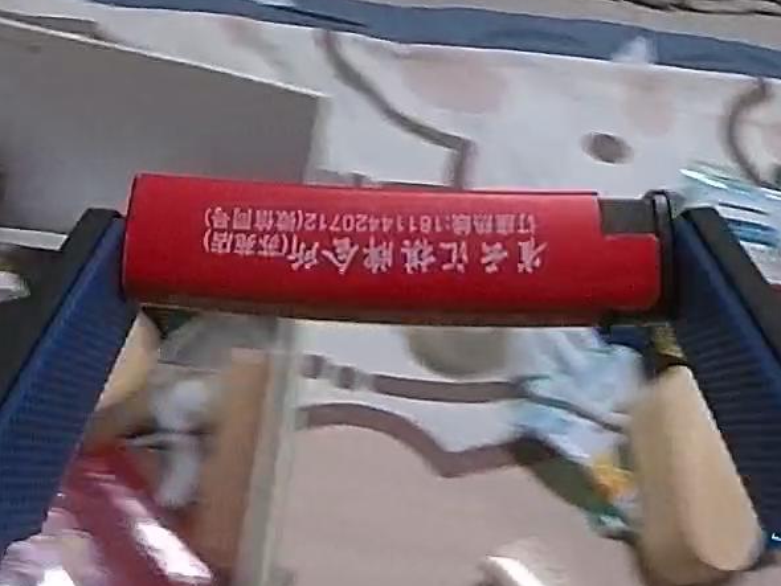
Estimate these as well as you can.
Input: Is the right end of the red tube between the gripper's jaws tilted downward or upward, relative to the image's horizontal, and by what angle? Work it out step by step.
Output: Ends: right (663, 260); left (124, 234)
Result: 3° downward
